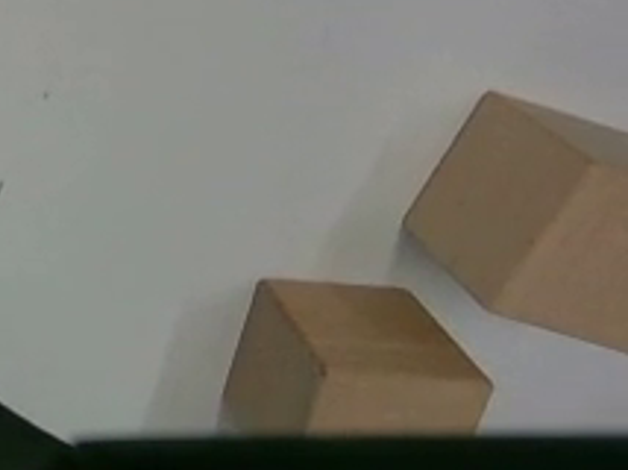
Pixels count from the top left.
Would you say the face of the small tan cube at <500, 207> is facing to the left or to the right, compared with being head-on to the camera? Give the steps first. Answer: Normal (right, down, forward): x=-0.79, y=-0.22, z=-0.57
Result: Left.
